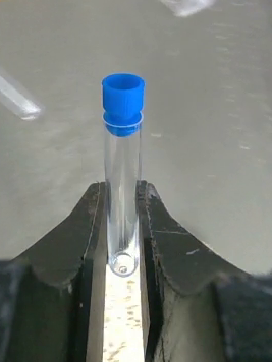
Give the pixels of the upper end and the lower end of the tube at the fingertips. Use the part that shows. column 123, row 73 and column 122, row 276
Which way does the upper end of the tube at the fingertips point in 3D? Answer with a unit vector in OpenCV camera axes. [0.02, -0.77, -0.64]
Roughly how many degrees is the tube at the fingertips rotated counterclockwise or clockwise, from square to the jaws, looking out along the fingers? 1 degree clockwise
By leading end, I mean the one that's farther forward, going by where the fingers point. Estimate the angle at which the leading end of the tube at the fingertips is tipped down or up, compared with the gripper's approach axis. 74 degrees up
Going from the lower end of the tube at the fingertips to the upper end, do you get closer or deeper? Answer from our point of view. Closer
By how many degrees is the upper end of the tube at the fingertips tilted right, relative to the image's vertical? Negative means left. 0
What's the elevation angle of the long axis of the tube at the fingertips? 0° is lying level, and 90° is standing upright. 31 degrees
